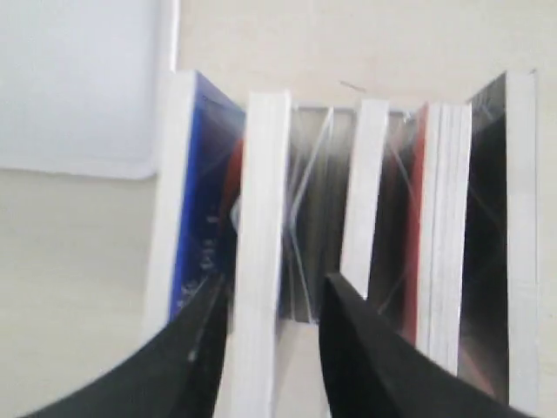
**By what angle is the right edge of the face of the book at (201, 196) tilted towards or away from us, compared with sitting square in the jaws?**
74 degrees away from us

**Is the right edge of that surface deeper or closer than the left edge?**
deeper

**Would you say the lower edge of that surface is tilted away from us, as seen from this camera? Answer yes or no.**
yes

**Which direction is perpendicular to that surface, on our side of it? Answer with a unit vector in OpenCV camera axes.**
(0.96, 0.13, -0.23)

